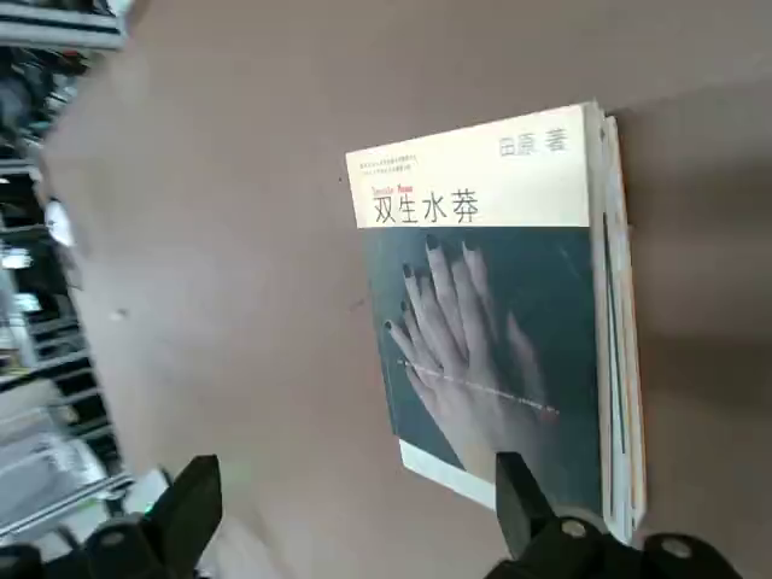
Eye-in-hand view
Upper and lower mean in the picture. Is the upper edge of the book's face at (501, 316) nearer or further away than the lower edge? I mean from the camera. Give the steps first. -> Normal (right, down, forward): [-0.75, 0.27, -0.60]
Result: nearer
